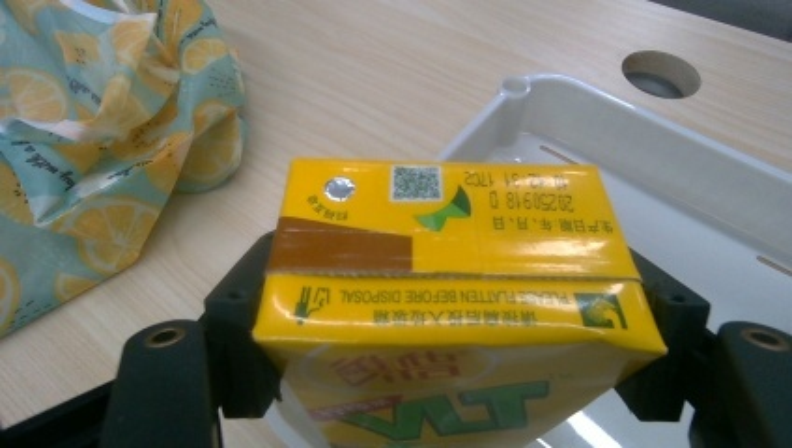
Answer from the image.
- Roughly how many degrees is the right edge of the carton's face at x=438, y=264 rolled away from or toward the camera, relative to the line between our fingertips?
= 0°
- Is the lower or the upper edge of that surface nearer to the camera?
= The lower edge
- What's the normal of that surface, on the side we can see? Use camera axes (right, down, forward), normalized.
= [0.01, -0.54, -0.84]
